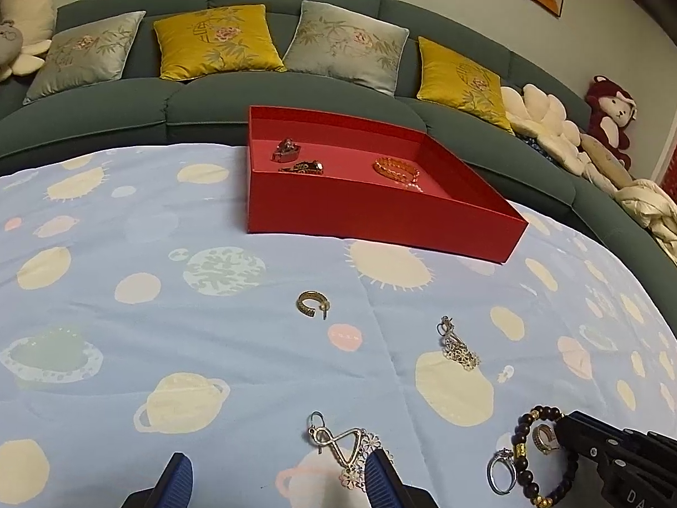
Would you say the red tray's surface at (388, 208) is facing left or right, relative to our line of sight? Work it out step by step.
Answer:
Normal (right, down, forward): (0.19, 0.61, -0.77)
Result: right
